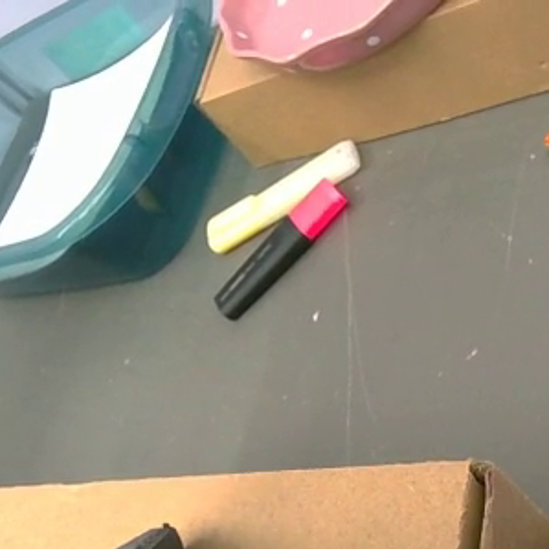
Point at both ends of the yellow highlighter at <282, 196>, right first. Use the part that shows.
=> <356, 148> and <208, 243>
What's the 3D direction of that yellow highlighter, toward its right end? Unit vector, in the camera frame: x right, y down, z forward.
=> (0.78, -0.46, -0.42)
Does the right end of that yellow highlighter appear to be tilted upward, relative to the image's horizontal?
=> yes
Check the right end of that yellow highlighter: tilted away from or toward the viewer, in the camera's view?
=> toward the viewer
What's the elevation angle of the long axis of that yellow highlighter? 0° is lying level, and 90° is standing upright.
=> 0 degrees
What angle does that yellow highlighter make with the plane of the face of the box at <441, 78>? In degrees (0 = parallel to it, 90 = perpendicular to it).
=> 22 degrees
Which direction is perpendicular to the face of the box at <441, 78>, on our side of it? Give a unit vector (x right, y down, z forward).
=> (-0.28, 0.81, -0.51)
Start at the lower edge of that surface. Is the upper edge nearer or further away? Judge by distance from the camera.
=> nearer
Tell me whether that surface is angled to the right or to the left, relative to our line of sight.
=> to the left
